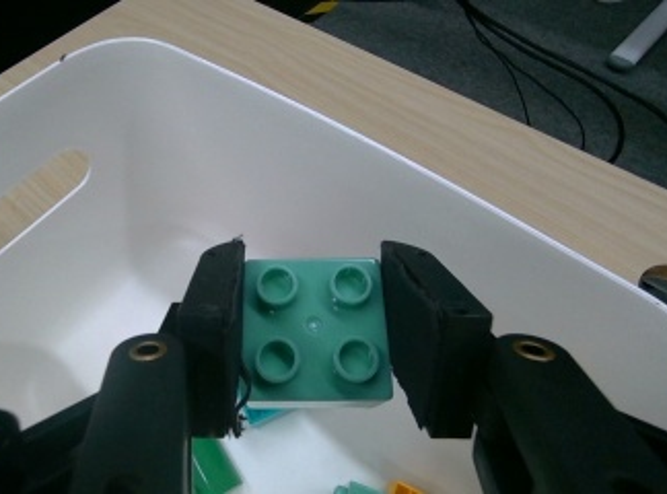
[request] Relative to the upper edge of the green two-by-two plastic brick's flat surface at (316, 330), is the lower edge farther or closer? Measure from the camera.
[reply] Closer.
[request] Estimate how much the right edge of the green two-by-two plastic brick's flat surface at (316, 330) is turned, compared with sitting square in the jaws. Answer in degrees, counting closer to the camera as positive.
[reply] 2
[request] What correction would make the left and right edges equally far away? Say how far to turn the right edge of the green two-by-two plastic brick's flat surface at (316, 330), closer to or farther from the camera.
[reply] Turn it 4 degrees closer to the camera.
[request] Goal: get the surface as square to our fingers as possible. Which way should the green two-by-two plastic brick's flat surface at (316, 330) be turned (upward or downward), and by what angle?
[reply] Turn it 43 degrees down.
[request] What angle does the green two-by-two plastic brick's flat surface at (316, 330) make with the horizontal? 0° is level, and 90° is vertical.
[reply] 6 degrees.
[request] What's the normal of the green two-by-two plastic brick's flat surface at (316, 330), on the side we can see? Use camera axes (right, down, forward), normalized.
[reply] x=0.10, y=-0.42, z=-0.90
